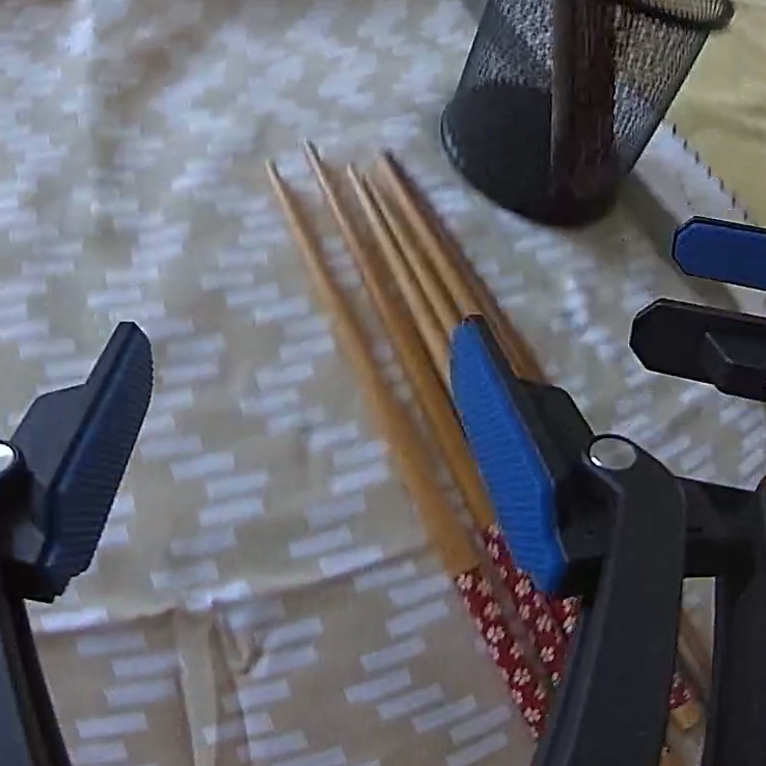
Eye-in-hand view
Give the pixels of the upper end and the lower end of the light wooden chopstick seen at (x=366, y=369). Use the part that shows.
(x=268, y=161) and (x=465, y=572)
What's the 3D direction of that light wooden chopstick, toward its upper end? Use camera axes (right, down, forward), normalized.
(-0.41, -0.85, 0.33)
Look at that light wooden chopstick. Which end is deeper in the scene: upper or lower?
The upper end
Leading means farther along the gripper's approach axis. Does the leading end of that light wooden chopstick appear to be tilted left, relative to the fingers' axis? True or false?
True
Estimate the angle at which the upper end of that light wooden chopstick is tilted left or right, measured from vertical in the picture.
Left by 26°
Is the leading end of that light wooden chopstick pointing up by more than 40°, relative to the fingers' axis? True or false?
False
